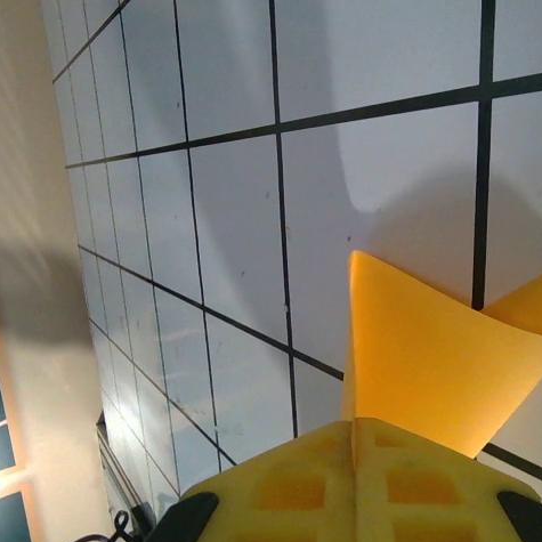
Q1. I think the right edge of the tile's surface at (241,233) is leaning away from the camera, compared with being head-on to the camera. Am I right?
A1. no

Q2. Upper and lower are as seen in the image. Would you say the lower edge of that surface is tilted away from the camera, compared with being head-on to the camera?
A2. yes

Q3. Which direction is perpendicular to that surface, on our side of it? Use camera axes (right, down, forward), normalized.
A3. (-0.85, 0.15, -0.50)

